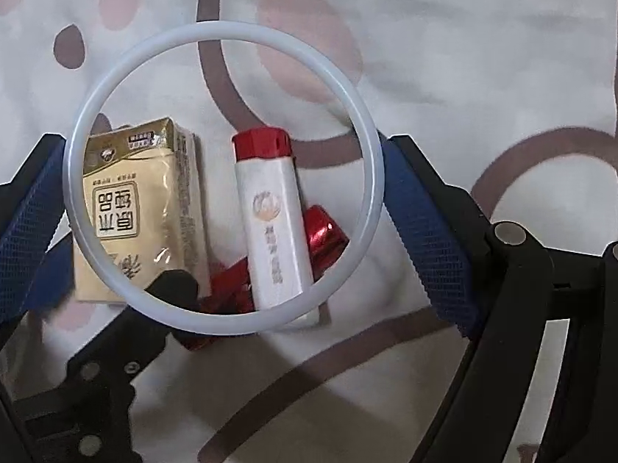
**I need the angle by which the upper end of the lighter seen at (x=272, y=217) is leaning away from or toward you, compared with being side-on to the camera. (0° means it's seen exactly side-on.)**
12° away

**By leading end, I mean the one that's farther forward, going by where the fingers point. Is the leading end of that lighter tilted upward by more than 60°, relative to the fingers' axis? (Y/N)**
N

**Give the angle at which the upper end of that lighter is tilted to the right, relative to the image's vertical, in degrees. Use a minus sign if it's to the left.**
-8

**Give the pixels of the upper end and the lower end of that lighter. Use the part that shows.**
(x=260, y=125) and (x=285, y=308)

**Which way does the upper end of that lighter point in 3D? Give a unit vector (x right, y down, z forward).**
(-0.16, -0.98, 0.15)

